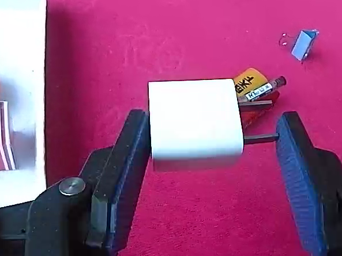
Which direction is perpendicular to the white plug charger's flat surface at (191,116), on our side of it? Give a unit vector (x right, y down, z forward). (0.01, -0.33, -0.94)
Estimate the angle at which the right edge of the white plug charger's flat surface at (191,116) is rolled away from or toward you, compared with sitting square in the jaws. 6 deg away from me
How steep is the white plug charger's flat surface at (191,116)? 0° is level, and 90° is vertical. 20 deg
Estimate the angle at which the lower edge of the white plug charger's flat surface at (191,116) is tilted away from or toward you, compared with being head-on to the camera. 21 deg toward me
